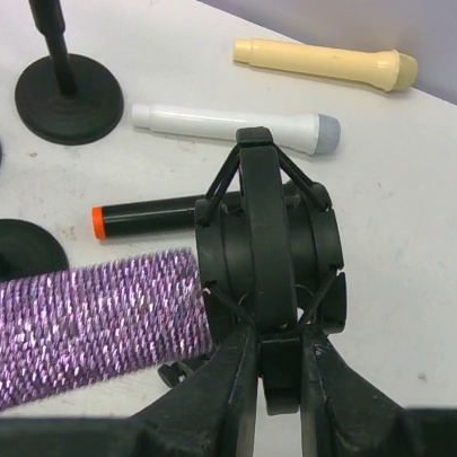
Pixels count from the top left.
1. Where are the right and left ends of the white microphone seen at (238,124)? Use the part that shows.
(340,132) and (131,116)
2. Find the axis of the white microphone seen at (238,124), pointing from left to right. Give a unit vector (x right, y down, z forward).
[1.00, 0.05, 0.01]
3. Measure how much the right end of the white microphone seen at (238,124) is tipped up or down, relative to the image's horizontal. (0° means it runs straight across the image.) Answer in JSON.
{"direction": "down", "degrees": 4}
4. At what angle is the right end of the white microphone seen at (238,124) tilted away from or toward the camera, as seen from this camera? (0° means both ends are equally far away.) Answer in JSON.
{"direction": "away", "degrees": 1}
